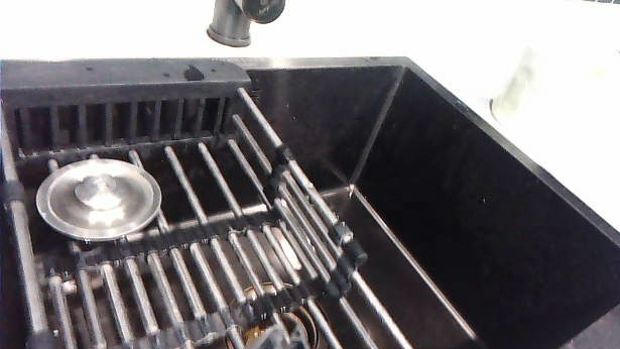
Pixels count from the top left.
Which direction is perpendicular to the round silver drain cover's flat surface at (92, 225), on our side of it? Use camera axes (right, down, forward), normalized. [0.28, -0.71, -0.64]
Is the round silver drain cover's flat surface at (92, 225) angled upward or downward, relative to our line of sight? Upward.
